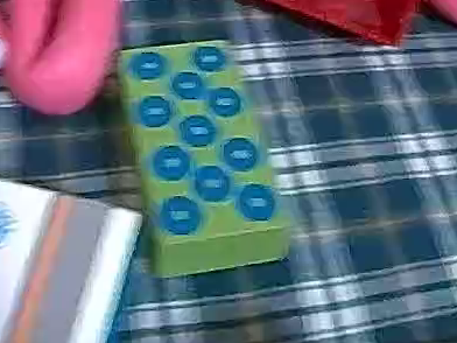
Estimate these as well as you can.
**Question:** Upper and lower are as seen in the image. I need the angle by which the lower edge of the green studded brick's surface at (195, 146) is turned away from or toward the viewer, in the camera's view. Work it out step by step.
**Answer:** Normal (right, down, forward): (0.09, -0.59, -0.80)
Result: toward the viewer by 38 degrees

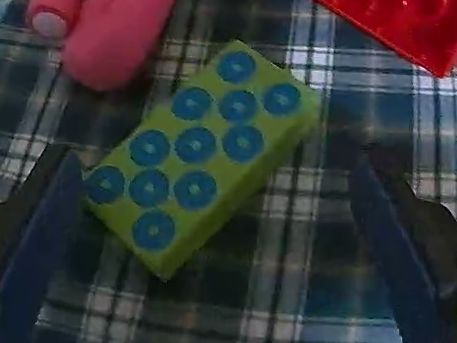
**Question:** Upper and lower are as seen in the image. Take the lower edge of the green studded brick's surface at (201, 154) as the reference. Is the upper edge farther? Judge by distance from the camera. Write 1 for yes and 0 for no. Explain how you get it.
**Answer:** Normal (right, down, forward): (-0.09, -0.37, -0.93)
Result: 1

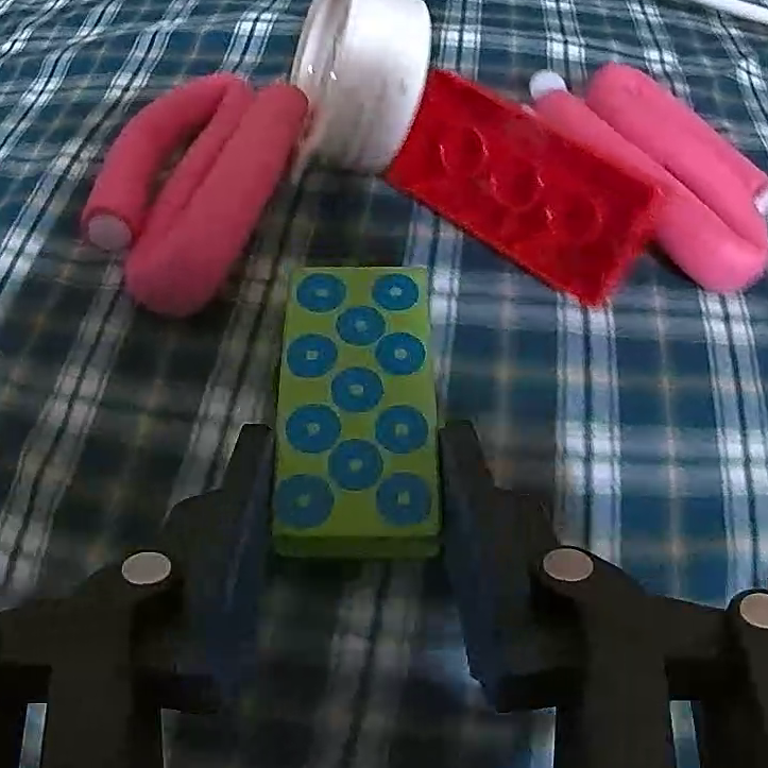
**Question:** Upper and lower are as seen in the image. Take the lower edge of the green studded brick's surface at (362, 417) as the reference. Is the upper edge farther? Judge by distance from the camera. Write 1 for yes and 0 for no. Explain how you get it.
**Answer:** Normal (right, down, forward): (0.00, -0.55, -0.84)
Result: 1

